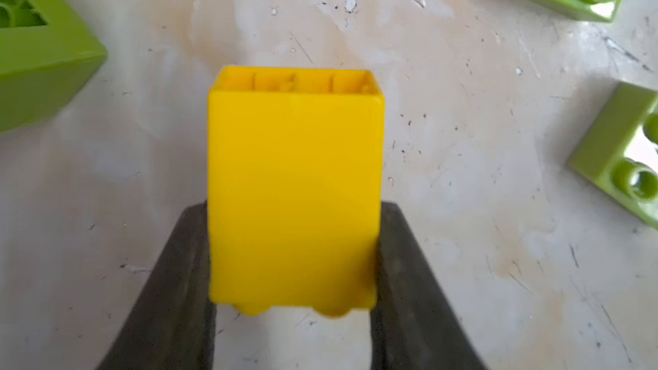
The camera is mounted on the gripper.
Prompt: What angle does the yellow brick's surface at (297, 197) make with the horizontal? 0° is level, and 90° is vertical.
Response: 11°

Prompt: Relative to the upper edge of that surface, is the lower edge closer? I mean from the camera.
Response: nope

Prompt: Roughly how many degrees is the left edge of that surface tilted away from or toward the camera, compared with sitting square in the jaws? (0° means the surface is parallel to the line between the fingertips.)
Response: 2° away from the camera

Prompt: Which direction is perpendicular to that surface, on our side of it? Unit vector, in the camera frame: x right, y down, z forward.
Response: (0.05, 0.48, -0.87)

